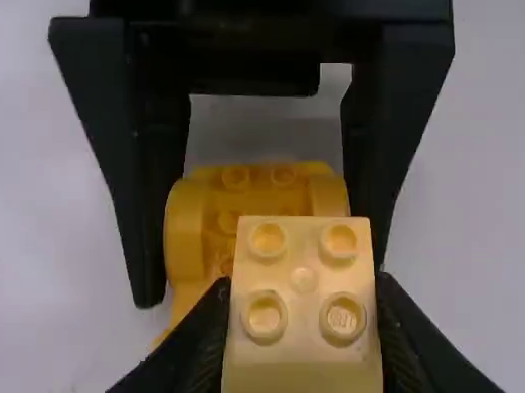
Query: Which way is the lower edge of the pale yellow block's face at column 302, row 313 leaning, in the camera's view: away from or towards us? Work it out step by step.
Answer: Normal (right, down, forward): (-0.08, -0.45, -0.89)
Result: towards
